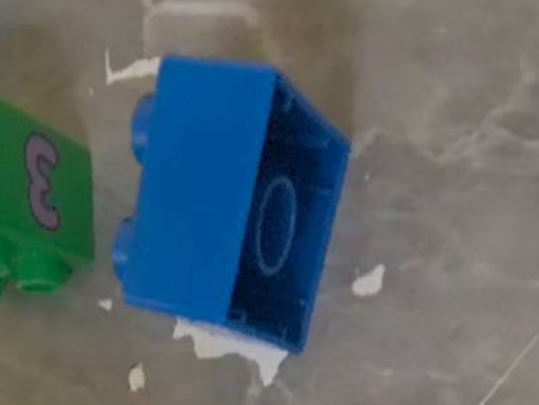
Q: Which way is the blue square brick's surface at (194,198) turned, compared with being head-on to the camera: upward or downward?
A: up
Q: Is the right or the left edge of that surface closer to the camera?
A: the right edge
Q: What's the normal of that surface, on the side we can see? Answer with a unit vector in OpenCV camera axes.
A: x=-0.24, y=-0.20, z=-0.95
